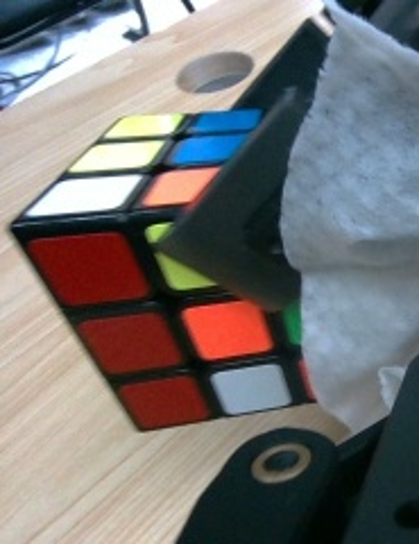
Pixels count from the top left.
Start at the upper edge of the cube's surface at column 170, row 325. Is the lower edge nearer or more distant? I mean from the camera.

more distant

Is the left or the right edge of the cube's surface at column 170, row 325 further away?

the left edge

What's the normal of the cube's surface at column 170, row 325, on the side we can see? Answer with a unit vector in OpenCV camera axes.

x=-0.15, y=0.58, z=-0.80

